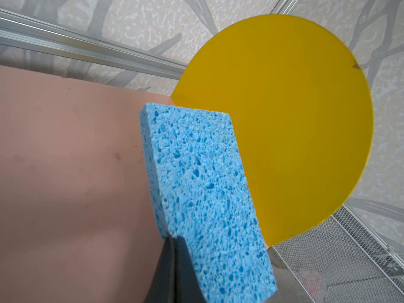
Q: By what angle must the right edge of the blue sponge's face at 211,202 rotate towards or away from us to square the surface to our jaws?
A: turn it towards us by 29 deg
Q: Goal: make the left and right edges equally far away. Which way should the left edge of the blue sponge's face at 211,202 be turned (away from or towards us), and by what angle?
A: turn it away from us by 41 deg
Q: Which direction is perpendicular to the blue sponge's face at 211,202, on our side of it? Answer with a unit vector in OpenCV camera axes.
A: (0.61, -0.21, -0.76)
